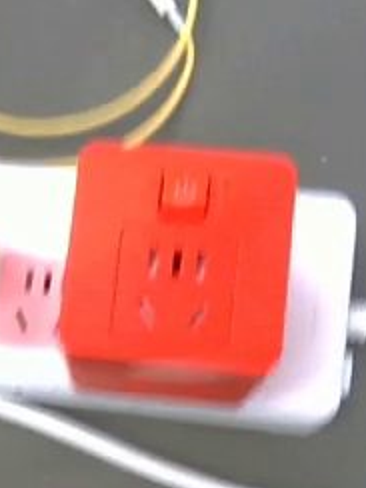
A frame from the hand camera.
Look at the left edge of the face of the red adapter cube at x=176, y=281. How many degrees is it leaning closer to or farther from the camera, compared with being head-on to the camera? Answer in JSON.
{"direction": "closer", "degrees": 3}
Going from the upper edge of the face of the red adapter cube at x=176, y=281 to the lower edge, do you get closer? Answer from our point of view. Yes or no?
Yes.
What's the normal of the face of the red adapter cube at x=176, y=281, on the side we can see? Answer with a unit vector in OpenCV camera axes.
[0.06, -0.32, -0.95]
